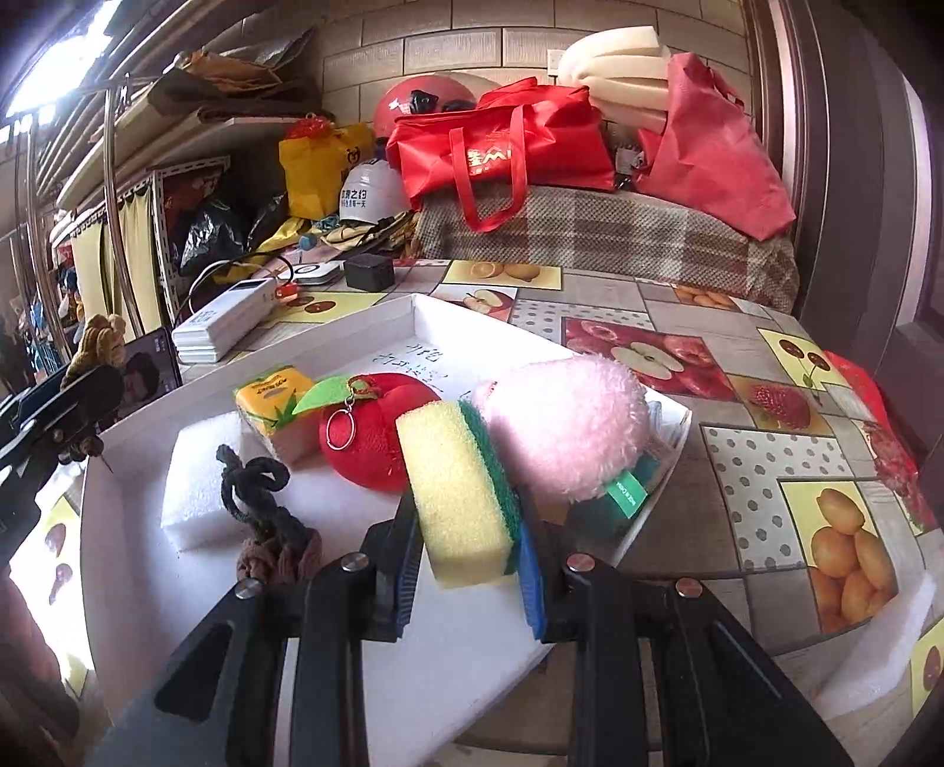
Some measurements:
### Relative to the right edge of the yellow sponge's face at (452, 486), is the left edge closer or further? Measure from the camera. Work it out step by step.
Normal (right, down, forward): (-0.23, -0.60, -0.77)
Result: Further.

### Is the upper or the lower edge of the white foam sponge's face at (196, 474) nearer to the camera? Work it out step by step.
Normal (right, down, forward): (0.01, -0.83, -0.56)
Result: Lower.

